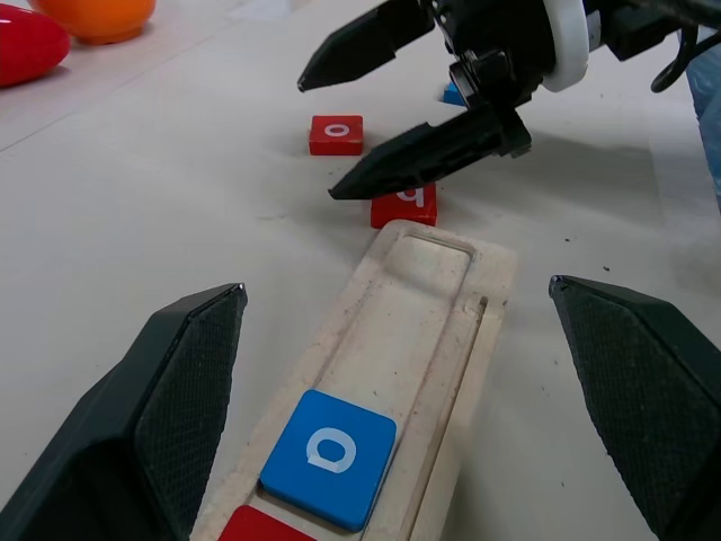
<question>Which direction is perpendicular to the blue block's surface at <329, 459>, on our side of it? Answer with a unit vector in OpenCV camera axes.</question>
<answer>x=-0.01, y=-0.68, z=-0.73</answer>
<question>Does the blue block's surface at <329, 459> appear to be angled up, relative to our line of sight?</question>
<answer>yes</answer>
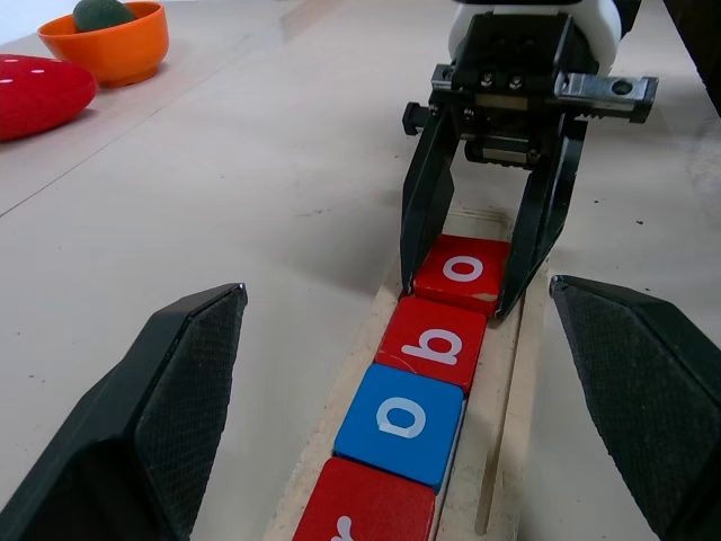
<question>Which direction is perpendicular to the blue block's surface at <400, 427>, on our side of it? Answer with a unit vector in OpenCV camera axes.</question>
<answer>x=-0.12, y=-0.73, z=-0.68</answer>
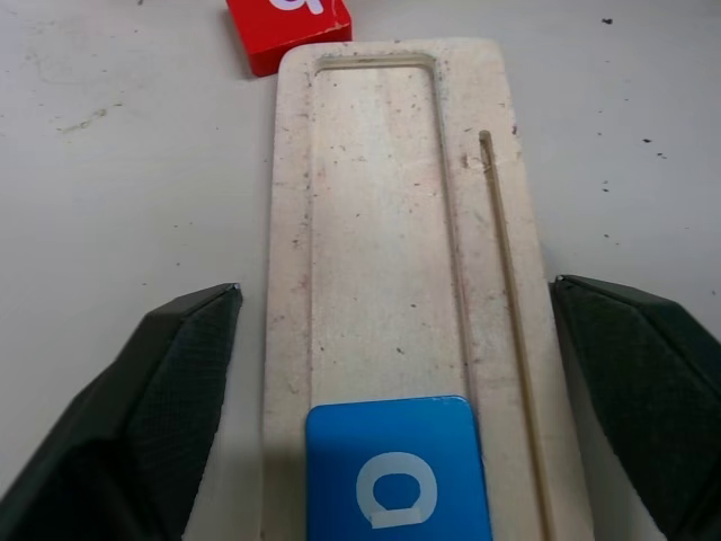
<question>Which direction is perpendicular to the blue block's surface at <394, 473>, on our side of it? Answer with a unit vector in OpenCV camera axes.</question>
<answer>x=-0.01, y=-0.34, z=-0.94</answer>
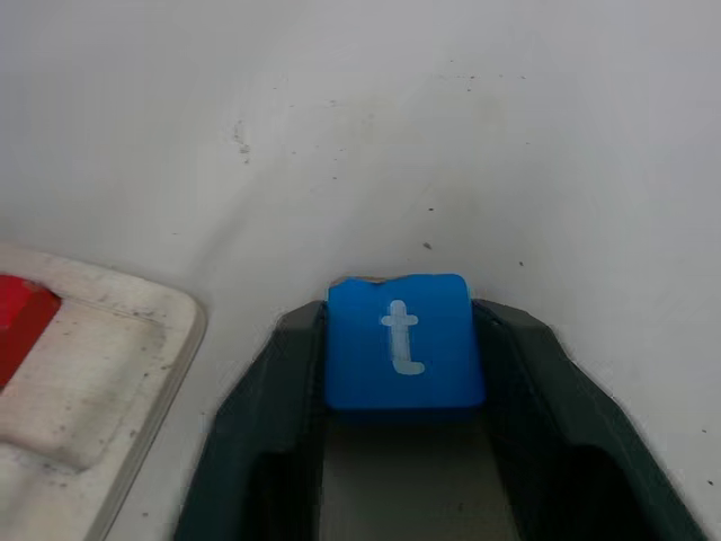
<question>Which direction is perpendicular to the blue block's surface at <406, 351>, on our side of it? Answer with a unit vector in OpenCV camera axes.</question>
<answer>x=-0.01, y=-0.50, z=-0.87</answer>
